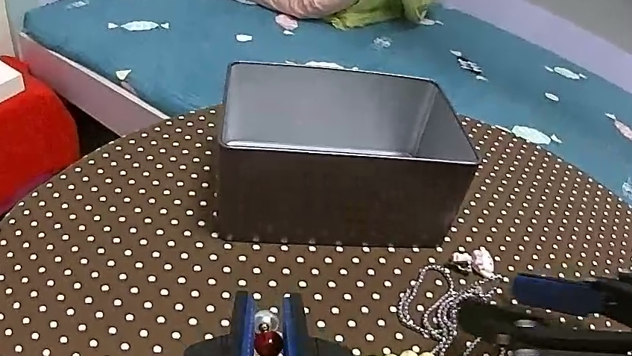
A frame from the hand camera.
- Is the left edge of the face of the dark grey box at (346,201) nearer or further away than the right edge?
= Nearer.
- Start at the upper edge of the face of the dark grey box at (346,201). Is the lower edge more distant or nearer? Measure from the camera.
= More distant.
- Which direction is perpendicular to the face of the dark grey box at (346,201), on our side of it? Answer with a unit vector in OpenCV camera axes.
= [0.08, 0.66, -0.75]
